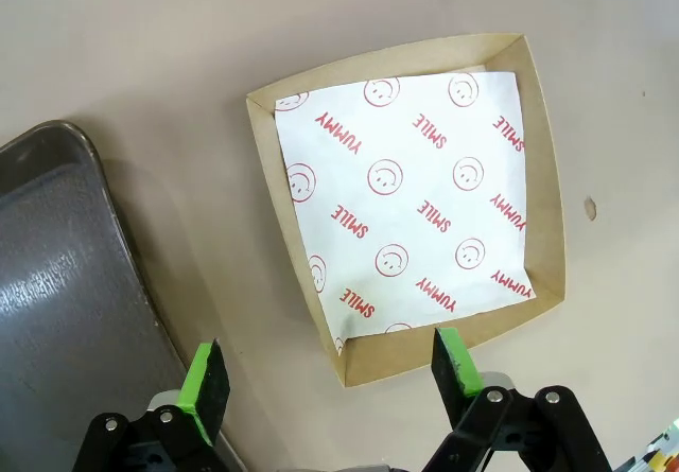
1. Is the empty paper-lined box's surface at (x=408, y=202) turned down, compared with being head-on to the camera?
yes
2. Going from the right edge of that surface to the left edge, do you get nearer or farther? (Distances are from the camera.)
nearer
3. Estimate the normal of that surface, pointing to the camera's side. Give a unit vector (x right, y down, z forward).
x=0.12, y=0.27, z=-0.95
